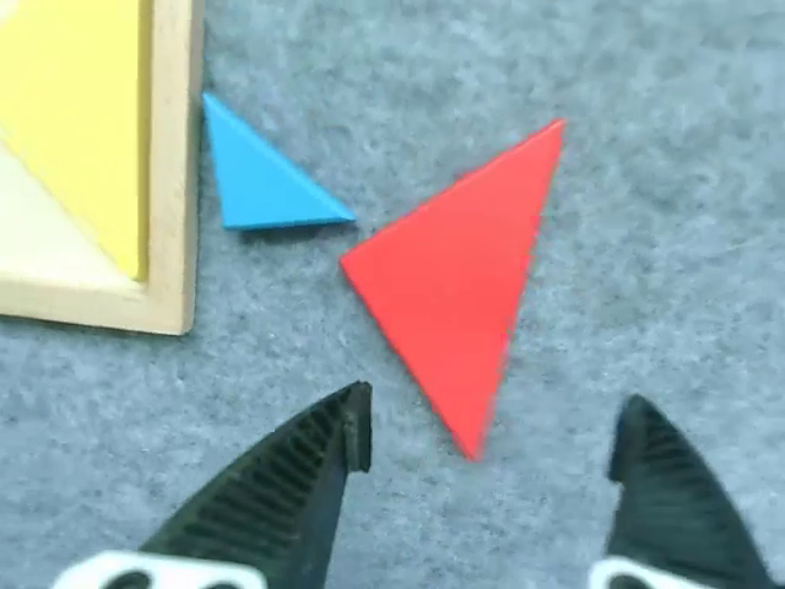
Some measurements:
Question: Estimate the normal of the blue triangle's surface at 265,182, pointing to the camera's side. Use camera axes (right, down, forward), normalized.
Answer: x=-0.06, y=0.16, z=-0.99

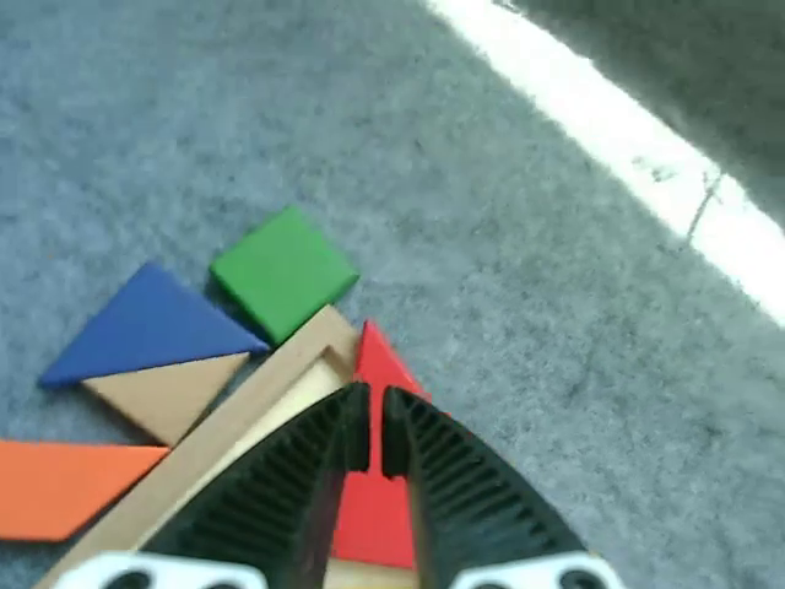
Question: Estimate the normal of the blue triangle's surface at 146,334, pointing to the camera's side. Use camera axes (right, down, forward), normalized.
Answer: x=0.13, y=-0.31, z=-0.94

